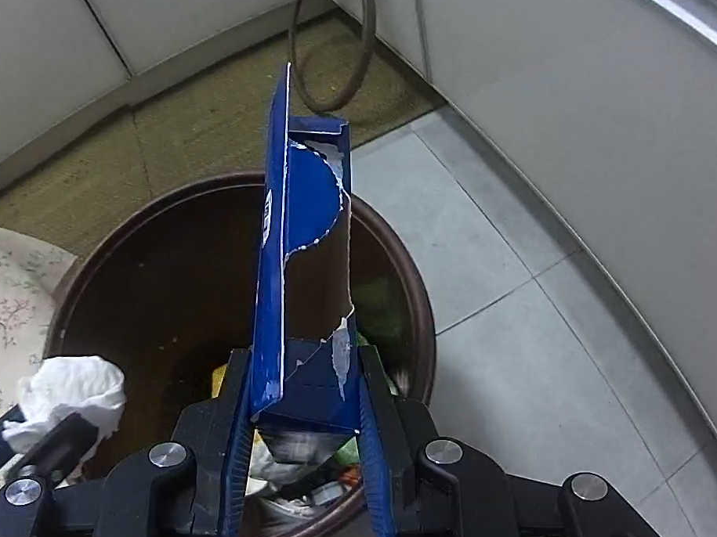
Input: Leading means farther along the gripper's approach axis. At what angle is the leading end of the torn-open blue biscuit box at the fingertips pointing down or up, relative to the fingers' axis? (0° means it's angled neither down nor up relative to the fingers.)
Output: 50 degrees up
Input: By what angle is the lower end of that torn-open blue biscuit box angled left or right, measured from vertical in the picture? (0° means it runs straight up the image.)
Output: 2 degrees left
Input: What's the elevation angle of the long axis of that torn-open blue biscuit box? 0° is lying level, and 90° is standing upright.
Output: 7 degrees
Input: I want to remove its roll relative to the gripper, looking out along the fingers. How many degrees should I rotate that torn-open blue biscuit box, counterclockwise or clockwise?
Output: turn it 3 degrees counterclockwise
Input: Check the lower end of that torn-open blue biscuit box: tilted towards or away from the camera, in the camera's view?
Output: towards the camera
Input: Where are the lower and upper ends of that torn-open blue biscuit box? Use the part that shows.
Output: column 300, row 460 and column 315, row 65
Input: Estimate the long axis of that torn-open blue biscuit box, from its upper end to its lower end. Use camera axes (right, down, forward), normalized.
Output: (0.01, 0.93, -0.38)
